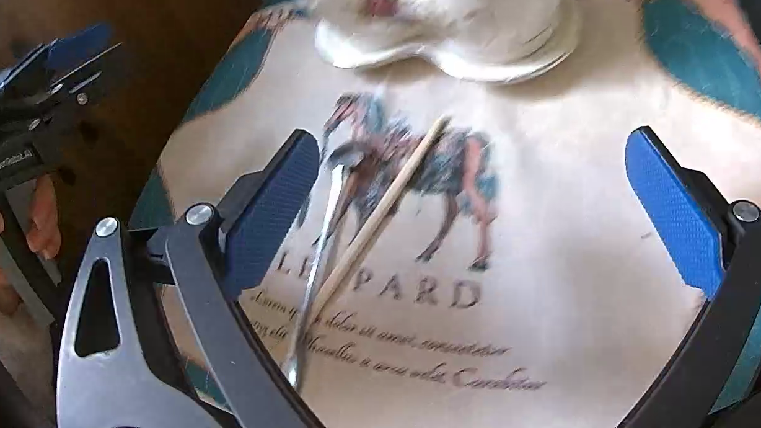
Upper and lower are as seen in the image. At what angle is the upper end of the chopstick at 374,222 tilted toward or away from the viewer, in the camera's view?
Away from the viewer by 5 deg
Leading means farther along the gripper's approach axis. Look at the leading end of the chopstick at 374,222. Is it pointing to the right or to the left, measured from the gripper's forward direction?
To the right
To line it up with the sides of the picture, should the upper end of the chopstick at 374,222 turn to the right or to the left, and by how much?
Turn it to the left by 34 deg
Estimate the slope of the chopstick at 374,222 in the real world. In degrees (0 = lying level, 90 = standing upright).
0 deg
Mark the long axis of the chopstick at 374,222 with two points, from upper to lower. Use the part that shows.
444,115 and 304,325
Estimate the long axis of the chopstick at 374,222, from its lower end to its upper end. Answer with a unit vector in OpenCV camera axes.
[0.54, -0.84, 0.10]
